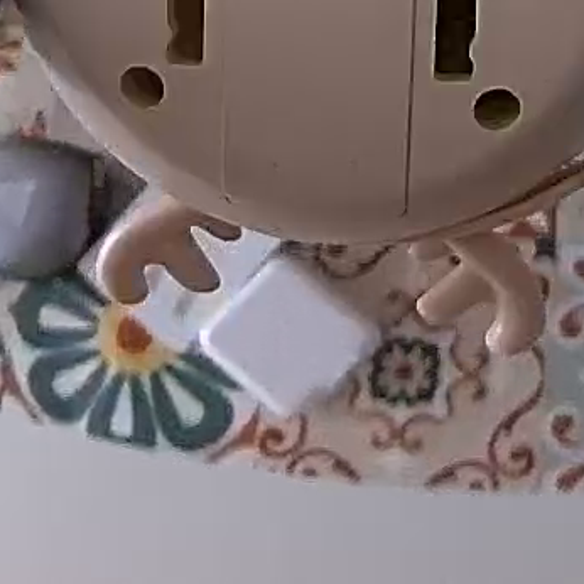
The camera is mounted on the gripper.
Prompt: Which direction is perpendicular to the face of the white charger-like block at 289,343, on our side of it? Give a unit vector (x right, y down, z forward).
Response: x=-0.21, y=-0.01, z=-0.98

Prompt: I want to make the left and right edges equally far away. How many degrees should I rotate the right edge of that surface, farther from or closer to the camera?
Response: turn it 12° farther from the camera

